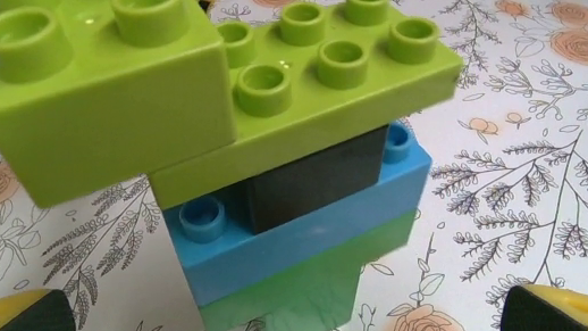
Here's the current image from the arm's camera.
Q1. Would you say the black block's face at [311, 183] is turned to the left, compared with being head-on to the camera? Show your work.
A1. Normal (right, down, forward): [0.46, 0.69, -0.56]
Result: no

